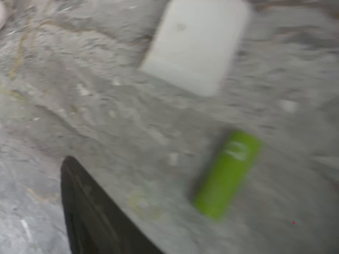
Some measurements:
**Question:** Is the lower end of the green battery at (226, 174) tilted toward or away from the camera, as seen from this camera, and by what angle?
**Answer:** 0 degrees

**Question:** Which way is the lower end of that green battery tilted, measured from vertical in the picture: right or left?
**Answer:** Left

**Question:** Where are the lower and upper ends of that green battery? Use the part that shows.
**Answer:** (204, 214) and (249, 134)

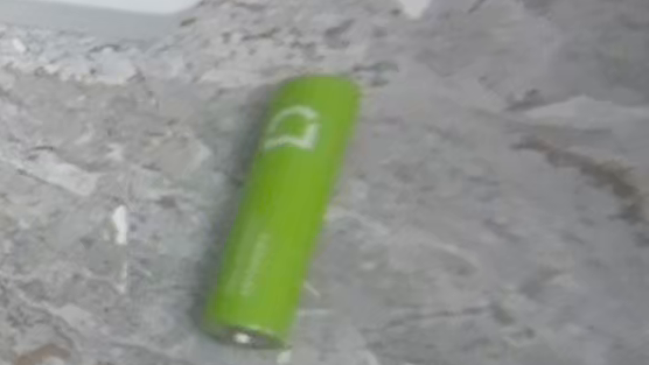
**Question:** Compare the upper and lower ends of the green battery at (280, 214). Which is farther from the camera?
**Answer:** Upper

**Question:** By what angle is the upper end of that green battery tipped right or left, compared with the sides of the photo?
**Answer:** 15 degrees right

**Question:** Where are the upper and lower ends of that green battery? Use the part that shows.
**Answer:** (318, 75) and (245, 346)

